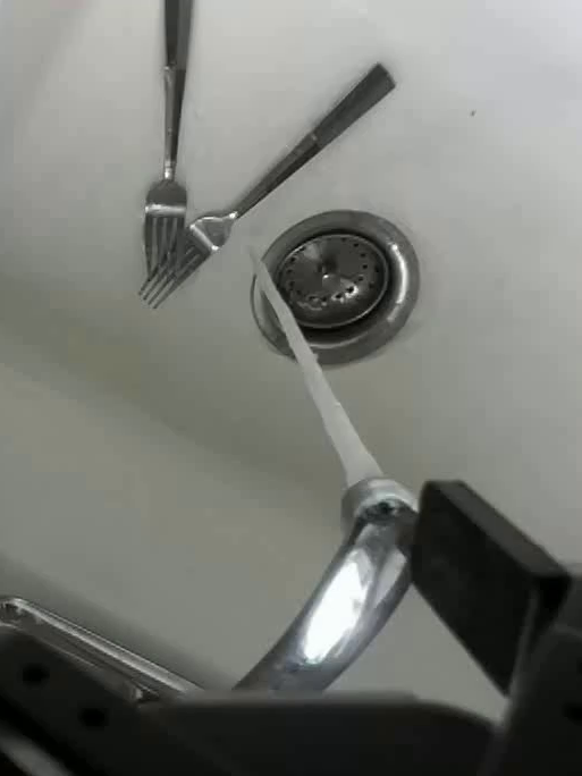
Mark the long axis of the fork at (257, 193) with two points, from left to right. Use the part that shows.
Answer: (141, 296) and (389, 74)
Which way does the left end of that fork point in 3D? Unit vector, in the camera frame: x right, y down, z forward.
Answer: [-0.77, 0.64, 0.06]
